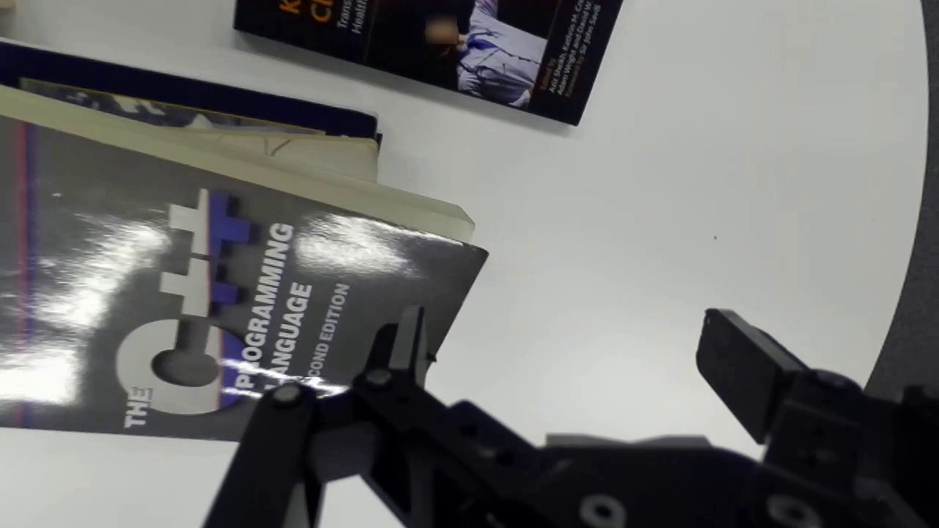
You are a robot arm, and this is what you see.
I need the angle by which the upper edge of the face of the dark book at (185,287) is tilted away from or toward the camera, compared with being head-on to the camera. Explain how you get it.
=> Normal (right, down, forward): (0.18, 0.50, -0.85)
Result: Toward by 34°.
